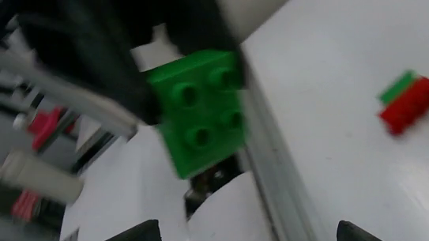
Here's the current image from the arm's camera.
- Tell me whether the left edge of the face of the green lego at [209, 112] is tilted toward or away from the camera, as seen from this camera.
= toward
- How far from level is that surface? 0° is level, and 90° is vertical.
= 89°
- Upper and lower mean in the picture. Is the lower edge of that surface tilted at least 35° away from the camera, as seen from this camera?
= nope
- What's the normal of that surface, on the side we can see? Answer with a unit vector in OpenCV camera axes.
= [0.36, 0.40, -0.84]
